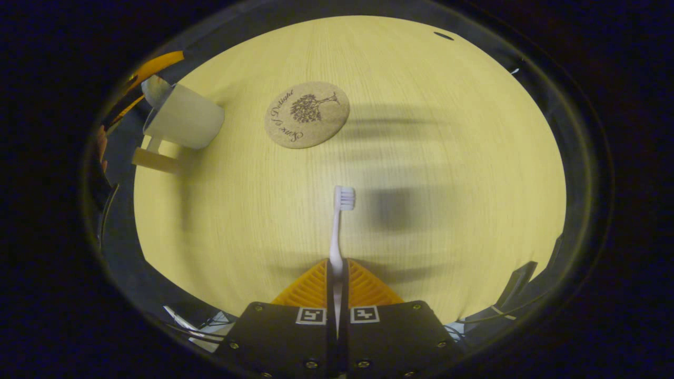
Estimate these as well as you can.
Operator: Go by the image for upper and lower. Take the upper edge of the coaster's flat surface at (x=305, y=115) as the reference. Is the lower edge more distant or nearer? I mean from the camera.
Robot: nearer
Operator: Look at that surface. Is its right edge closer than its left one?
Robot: yes
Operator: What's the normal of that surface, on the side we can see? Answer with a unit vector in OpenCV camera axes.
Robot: (-0.10, -0.13, -0.99)
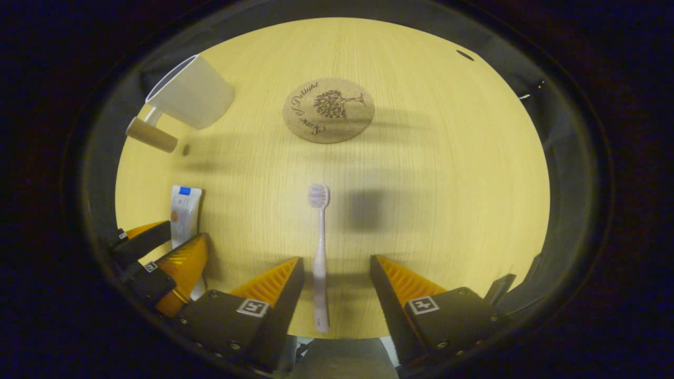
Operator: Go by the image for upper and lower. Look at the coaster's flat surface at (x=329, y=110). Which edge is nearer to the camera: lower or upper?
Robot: the lower edge
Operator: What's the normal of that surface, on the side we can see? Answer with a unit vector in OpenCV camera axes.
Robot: (0.03, -0.13, -0.99)
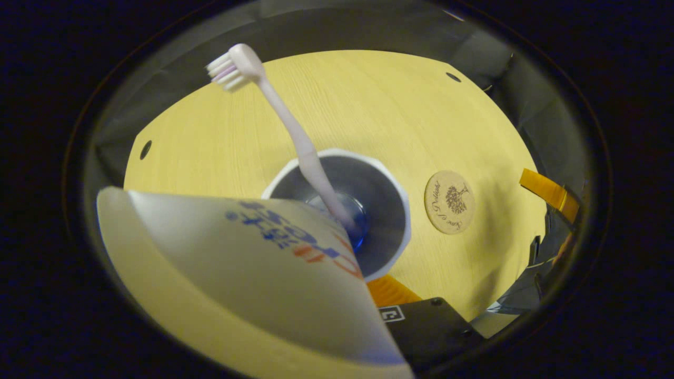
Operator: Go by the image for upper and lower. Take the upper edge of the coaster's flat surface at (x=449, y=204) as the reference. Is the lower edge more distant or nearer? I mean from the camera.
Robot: nearer
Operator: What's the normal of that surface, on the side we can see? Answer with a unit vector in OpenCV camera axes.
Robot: (0.01, -0.23, -0.97)
